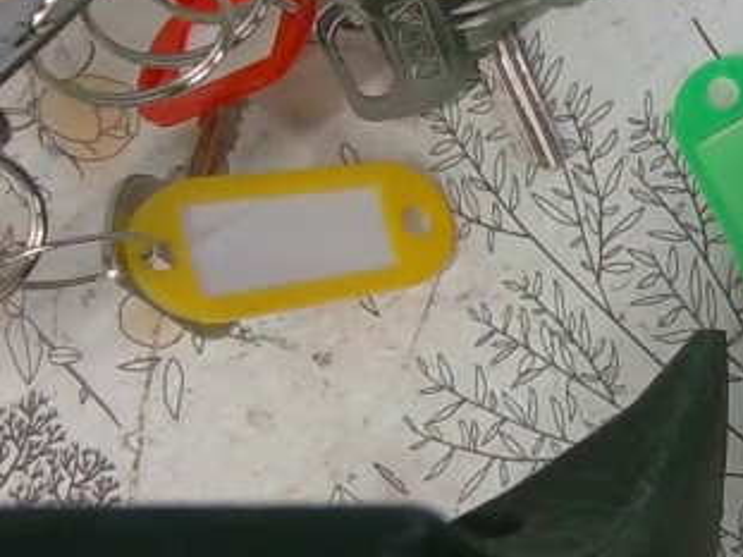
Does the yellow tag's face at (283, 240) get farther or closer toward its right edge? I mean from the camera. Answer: farther
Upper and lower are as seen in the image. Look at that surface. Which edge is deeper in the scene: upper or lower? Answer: upper
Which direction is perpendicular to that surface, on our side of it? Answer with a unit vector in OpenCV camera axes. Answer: (0.43, -0.23, -0.87)
